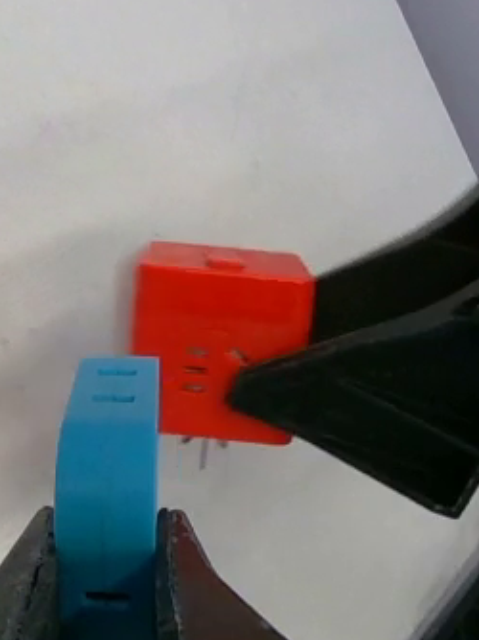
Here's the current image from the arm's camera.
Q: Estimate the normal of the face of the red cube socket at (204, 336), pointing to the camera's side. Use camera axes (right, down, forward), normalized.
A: (0.00, 0.18, -0.98)
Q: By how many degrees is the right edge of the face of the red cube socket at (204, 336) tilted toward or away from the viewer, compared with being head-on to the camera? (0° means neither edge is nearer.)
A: 3° toward the viewer
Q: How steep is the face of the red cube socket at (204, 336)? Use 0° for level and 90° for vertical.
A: 50°
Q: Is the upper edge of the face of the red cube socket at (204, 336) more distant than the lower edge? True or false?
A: false
